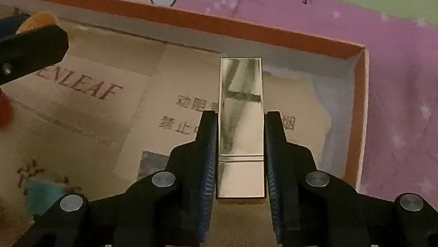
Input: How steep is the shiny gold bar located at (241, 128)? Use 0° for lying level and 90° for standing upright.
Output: 3 degrees
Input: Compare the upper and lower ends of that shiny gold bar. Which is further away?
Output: upper
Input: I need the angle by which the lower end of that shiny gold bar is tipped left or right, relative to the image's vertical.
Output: 1 degree right
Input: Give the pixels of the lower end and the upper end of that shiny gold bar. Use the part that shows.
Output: (242, 199) and (240, 57)
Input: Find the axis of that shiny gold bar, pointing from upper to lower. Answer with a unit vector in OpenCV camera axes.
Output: [-0.02, 0.96, -0.27]
